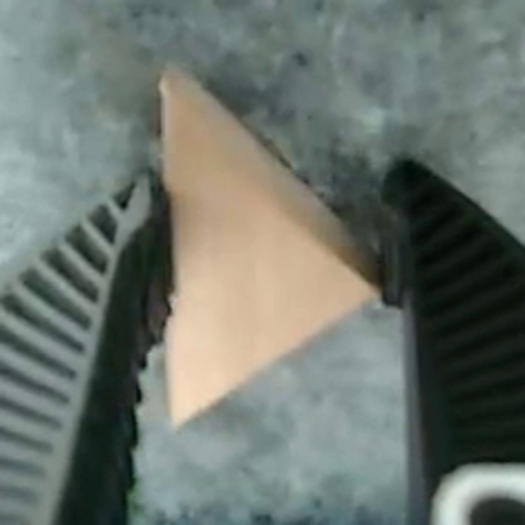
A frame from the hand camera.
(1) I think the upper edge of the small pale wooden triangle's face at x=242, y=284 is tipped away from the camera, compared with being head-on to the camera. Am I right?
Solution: no
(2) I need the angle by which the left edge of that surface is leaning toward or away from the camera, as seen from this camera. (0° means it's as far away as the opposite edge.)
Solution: 11 degrees away
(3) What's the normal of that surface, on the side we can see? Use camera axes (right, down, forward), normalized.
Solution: x=-0.14, y=0.52, z=-0.84
